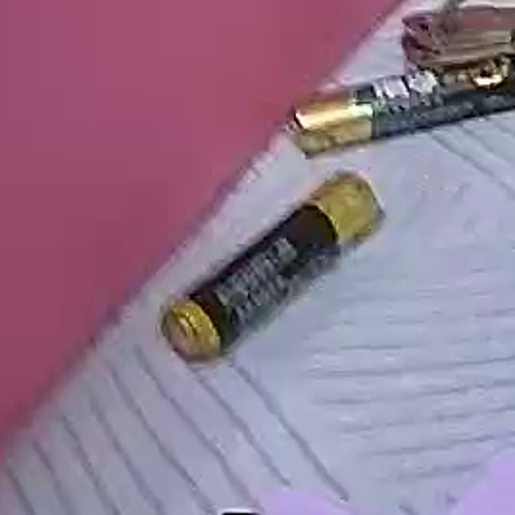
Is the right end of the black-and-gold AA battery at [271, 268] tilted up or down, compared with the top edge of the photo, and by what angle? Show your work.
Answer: Ends: right [370, 188]; left [173, 348]
Result: up by 39 degrees
